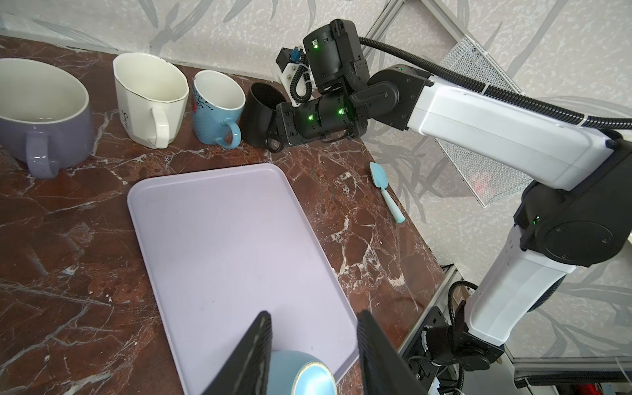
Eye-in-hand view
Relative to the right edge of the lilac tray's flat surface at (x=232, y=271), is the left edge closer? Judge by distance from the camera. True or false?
True.
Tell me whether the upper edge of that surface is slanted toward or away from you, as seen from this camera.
Away from me.
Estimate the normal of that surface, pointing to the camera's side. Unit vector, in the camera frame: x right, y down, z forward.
(0.54, -0.49, -0.69)
